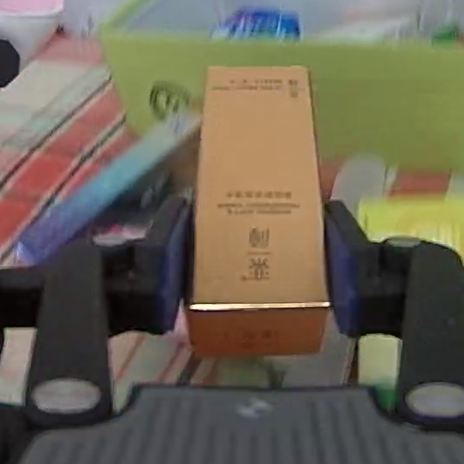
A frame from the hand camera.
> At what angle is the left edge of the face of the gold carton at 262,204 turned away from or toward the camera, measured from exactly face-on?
0°
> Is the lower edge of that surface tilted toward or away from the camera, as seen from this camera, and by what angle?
toward by 36°
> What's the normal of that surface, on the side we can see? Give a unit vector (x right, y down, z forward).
(-0.03, -0.56, -0.83)
